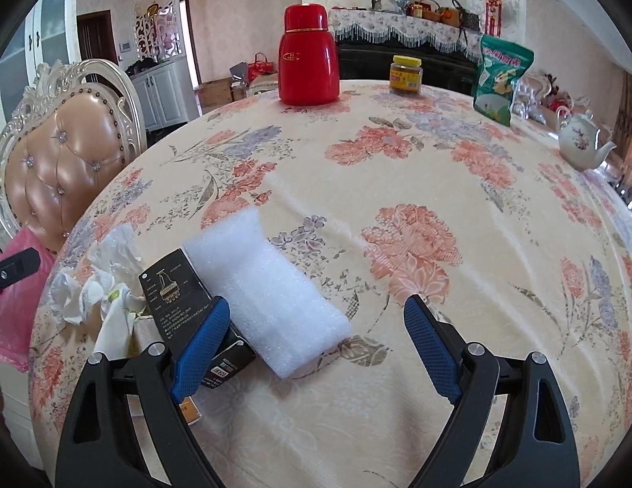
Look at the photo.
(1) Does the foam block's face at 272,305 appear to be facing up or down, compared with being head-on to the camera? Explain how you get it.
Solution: Normal (right, down, forward): (0.12, -0.54, -0.84)
Result: up
